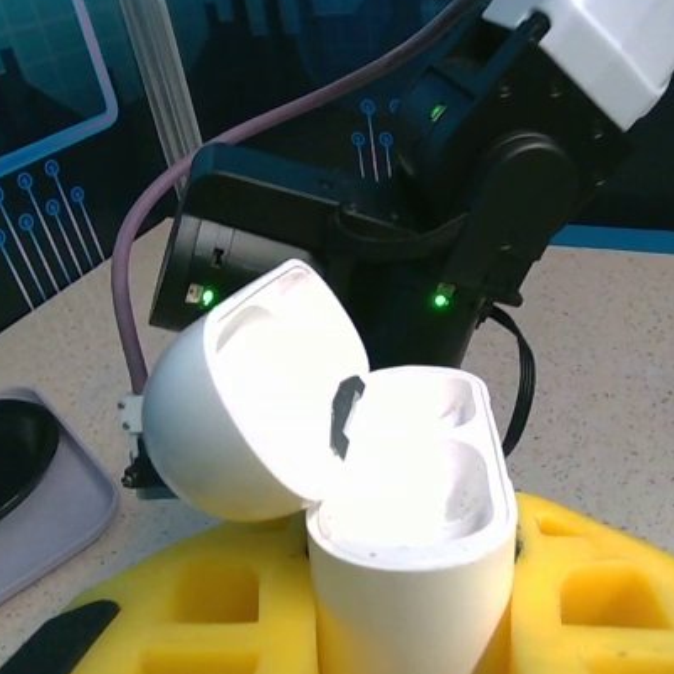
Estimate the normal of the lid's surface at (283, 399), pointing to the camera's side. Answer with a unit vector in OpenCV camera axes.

[0.81, -0.50, -0.32]

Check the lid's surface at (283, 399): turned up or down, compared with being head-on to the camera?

up

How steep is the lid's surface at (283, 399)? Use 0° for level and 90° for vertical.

61°

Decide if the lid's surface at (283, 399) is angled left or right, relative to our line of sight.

right

